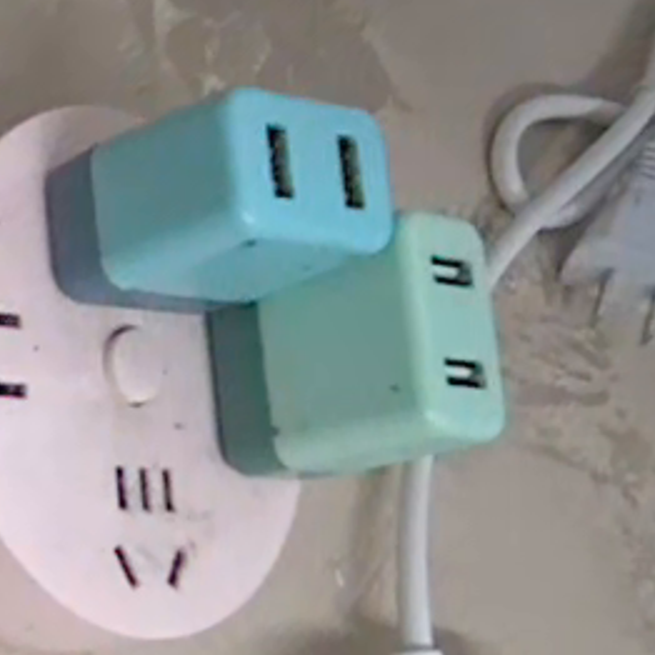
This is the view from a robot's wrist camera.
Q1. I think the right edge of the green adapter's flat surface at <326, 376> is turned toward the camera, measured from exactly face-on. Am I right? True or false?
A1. True.

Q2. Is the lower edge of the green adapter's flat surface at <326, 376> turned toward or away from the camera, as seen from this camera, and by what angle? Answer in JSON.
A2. {"direction": "away", "degrees": 1}

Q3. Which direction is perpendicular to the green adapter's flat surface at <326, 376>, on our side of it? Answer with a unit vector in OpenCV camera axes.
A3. [-0.55, 0.00, -0.83]

